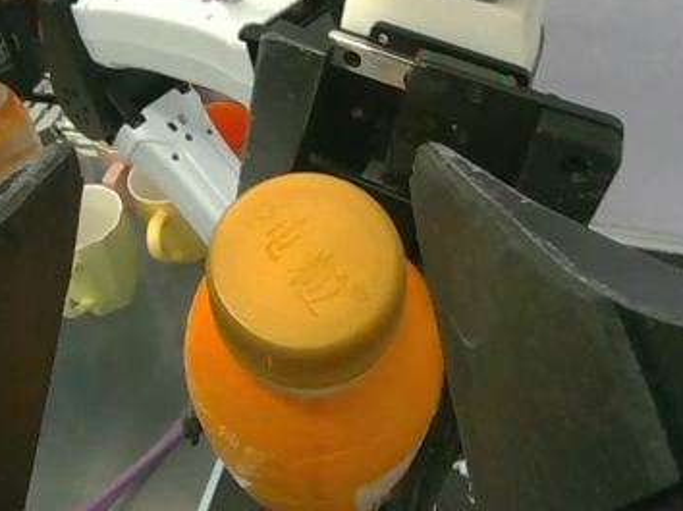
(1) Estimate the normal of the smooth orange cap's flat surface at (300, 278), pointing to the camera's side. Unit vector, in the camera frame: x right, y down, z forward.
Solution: (-0.01, -0.38, -0.93)
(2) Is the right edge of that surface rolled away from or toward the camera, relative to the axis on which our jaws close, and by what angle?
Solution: 6° toward the camera
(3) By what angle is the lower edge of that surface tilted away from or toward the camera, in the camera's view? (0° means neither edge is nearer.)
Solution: 20° toward the camera
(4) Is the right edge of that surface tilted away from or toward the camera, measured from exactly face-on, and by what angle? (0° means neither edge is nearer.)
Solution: 3° toward the camera
